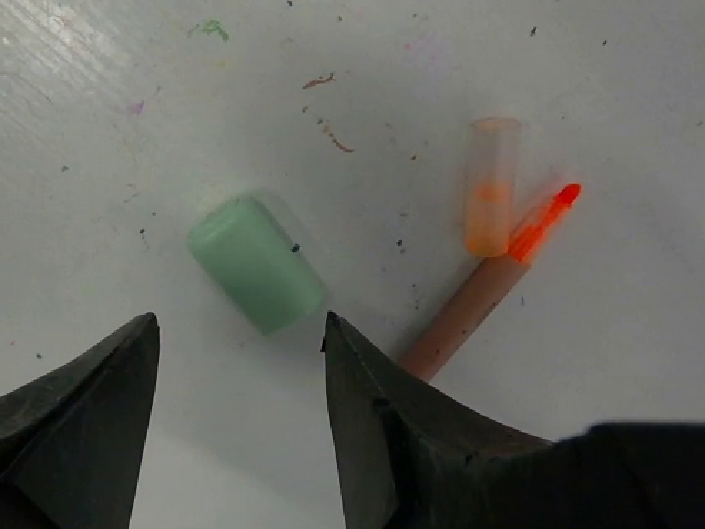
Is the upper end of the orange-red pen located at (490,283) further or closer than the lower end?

closer

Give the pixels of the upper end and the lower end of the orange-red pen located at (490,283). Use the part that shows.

(577,183) and (410,374)

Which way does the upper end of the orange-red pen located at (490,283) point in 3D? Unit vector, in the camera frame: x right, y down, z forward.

[0.57, -0.77, -0.28]

